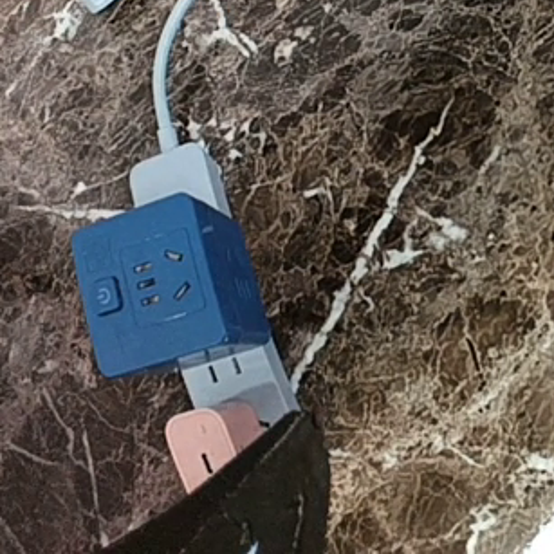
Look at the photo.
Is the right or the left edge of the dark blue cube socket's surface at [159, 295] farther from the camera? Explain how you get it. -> Normal (right, down, forward): [-0.27, -0.10, -0.96]
Result: The left edge.
